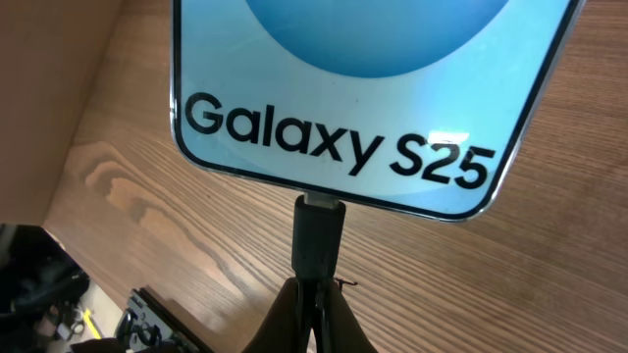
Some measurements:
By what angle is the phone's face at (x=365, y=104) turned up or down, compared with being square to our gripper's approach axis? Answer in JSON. {"direction": "up", "degrees": 6}
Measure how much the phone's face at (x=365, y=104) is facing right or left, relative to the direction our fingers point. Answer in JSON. {"direction": "left", "degrees": 8}
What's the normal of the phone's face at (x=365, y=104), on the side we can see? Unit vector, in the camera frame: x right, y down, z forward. x=-0.14, y=0.32, z=-0.94
